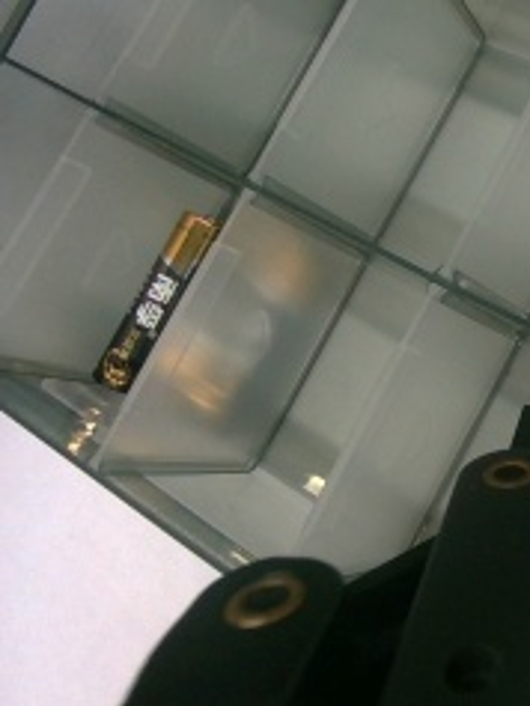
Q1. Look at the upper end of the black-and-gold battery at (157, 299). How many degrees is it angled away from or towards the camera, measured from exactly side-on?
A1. Towards by 7°

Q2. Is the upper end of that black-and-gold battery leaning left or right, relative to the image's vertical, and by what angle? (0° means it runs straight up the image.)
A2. Right by 29°

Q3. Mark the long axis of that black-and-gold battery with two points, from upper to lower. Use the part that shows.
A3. (203, 215) and (108, 387)

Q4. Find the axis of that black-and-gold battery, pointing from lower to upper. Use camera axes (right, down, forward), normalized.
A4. (0.42, -0.90, -0.14)

